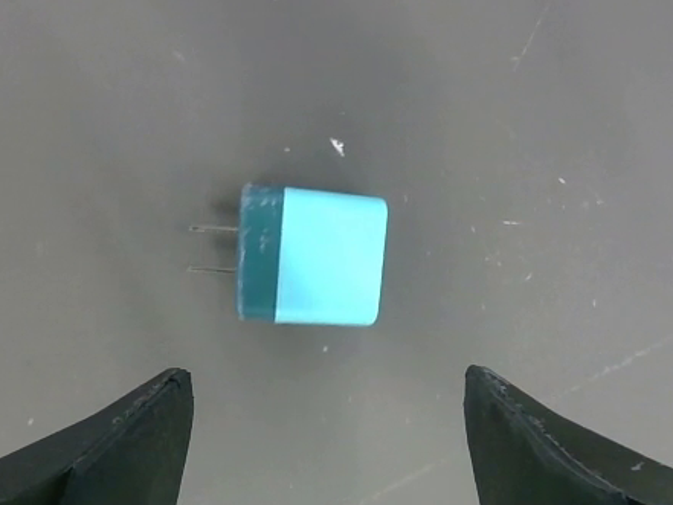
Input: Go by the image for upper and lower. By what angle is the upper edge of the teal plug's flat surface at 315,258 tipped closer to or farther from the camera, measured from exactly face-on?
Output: closer by 5°
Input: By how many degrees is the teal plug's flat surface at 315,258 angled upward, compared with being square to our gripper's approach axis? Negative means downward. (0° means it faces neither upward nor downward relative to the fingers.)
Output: 40
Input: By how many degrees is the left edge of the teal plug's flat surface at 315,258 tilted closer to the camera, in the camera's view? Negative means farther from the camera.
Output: 5
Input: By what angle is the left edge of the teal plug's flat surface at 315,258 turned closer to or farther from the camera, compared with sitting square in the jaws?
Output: closer by 7°
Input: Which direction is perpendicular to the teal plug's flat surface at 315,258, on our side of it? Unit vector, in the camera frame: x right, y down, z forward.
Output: (0.13, 0.08, -0.99)
